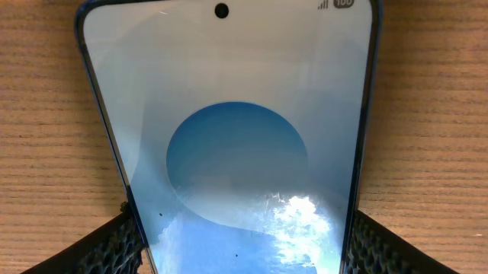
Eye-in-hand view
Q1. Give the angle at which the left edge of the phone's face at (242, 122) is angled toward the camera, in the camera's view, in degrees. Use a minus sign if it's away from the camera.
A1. -2

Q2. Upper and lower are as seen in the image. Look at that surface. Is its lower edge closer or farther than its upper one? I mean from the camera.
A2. farther

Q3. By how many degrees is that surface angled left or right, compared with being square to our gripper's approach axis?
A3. left by 1°

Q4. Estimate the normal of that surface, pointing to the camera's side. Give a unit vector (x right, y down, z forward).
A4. [-0.03, 0.38, -0.92]

